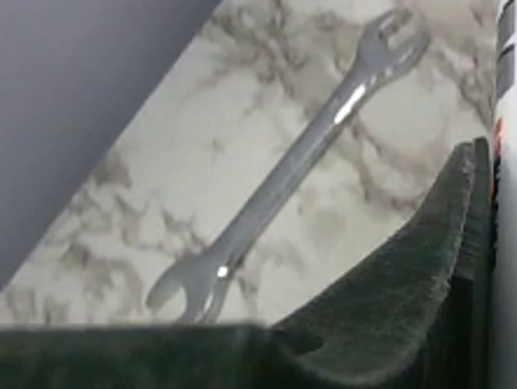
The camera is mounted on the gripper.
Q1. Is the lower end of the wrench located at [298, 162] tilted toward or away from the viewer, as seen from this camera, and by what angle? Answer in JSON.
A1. {"direction": "away", "degrees": 4}

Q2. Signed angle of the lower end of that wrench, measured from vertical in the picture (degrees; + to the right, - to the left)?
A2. -39

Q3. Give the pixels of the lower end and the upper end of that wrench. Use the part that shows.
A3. [170, 321] and [414, 18]

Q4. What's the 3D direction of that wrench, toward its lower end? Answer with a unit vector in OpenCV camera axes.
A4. [-0.61, 0.79, 0.12]

